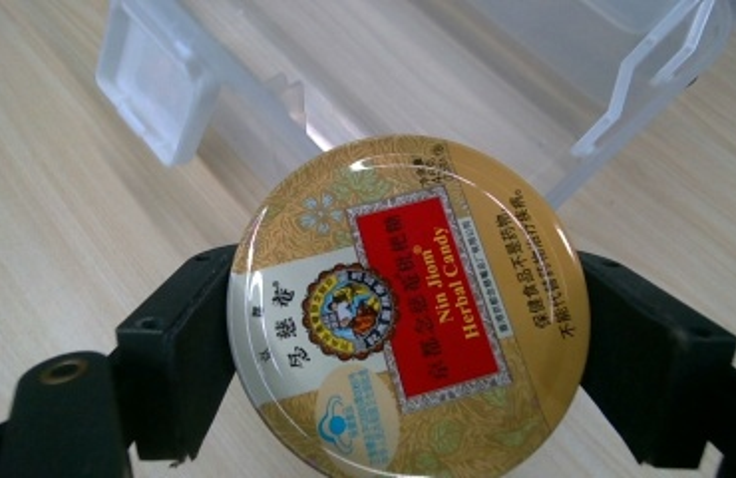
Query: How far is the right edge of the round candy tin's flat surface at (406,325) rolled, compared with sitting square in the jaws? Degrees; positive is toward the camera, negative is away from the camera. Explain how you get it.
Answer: Normal (right, down, forward): x=0.03, y=-0.28, z=-0.96
Line between the fingertips: x=1.00, y=0.01, z=0.04
Result: 0
